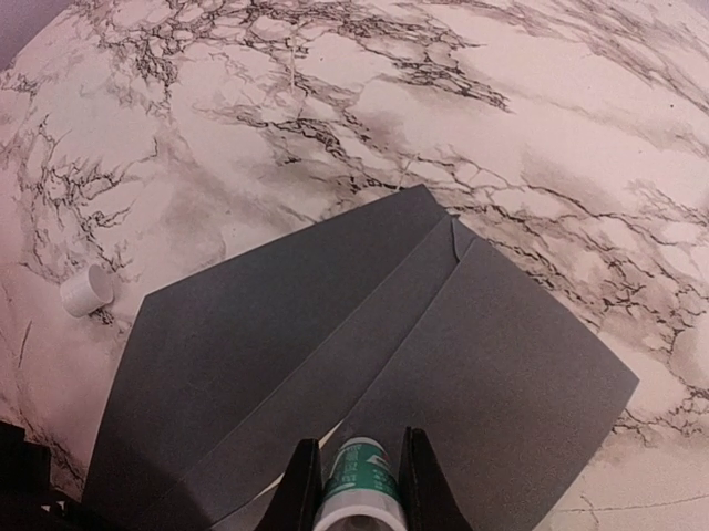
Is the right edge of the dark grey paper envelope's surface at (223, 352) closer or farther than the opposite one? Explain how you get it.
Normal (right, down, forward): x=-0.11, y=-0.36, z=-0.93
Result: closer
